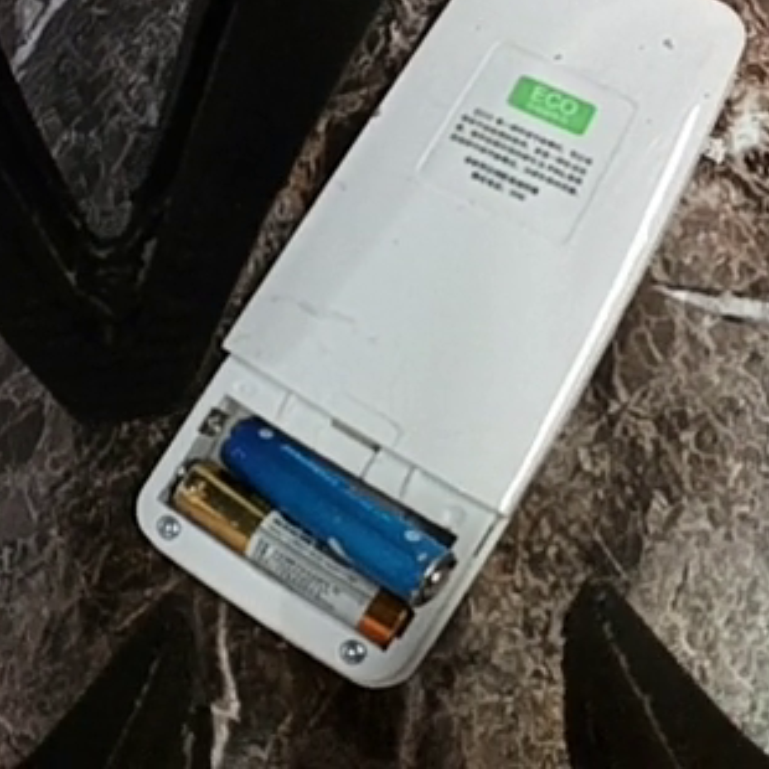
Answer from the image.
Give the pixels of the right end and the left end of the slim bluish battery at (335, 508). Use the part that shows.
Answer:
(443, 582) and (230, 431)
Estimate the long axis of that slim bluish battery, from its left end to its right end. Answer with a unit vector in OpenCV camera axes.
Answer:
[0.79, 0.50, -0.35]
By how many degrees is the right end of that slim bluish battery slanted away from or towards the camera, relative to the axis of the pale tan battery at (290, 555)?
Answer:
4° towards.
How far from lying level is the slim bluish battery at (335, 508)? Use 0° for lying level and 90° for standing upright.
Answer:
9°.
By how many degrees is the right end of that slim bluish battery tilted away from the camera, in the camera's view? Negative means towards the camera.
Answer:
-19
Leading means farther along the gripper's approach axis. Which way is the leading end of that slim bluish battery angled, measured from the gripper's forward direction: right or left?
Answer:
Left.
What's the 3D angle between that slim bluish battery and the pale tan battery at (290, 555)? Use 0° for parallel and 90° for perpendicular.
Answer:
4°.
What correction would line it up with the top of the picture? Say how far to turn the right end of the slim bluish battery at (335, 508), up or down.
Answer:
Turn it 35° up.
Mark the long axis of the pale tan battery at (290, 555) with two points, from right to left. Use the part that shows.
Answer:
(402, 631) and (180, 474)
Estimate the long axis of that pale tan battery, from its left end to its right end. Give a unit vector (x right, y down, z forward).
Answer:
[0.82, 0.50, -0.29]
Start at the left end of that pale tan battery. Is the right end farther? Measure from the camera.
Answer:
No.
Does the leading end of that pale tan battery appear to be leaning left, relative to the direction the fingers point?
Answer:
Yes.
